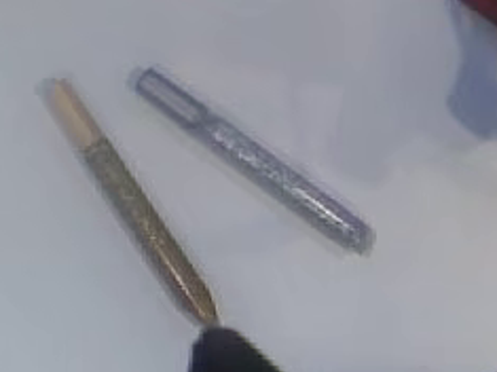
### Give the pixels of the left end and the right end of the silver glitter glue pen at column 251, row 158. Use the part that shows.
column 138, row 75 and column 371, row 246

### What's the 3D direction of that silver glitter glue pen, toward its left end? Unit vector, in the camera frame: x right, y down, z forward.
(-0.78, -0.59, -0.20)

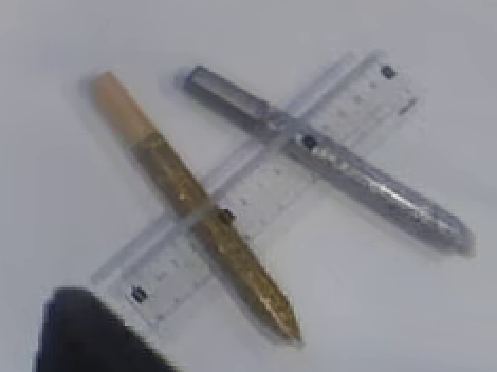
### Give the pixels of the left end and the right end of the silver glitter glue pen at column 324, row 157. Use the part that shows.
column 189, row 74 and column 476, row 250

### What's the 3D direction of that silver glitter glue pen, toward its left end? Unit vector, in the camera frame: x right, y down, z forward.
(-0.82, -0.55, -0.19)

